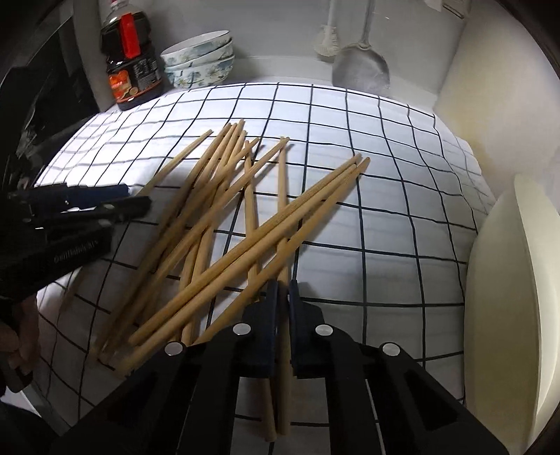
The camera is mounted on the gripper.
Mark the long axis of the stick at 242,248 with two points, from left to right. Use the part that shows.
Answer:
130,343 and 360,155
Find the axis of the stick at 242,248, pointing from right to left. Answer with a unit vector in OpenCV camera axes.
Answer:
[-0.70, 0.58, -0.41]
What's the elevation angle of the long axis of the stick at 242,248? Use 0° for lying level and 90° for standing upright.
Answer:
1 deg
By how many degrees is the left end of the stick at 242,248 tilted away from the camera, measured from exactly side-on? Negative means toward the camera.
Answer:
-22
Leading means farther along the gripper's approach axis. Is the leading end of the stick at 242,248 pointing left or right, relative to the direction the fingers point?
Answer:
Right
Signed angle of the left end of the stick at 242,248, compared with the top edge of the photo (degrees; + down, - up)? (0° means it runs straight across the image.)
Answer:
39
